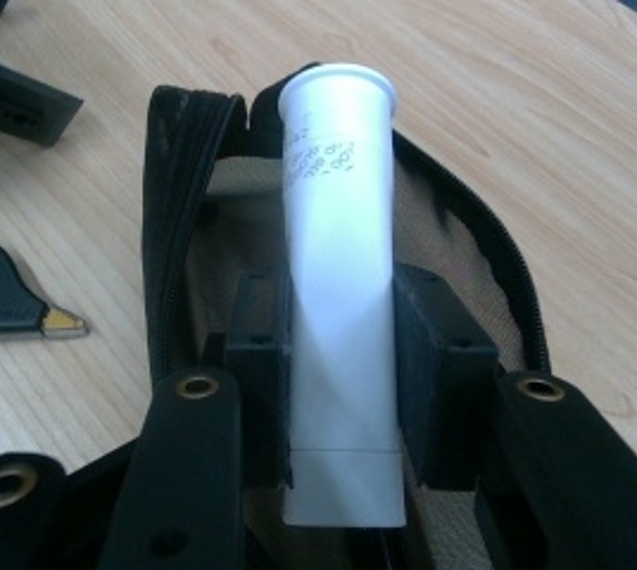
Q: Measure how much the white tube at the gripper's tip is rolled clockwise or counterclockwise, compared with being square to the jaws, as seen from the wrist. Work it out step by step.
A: Ends: upper (335, 64); lower (347, 527)
Axis, lower to upper (right, down, forward): (-0.01, -0.96, 0.29)
Fingers: (-0.06, -0.30, 0.95)
Result: 0 degrees.
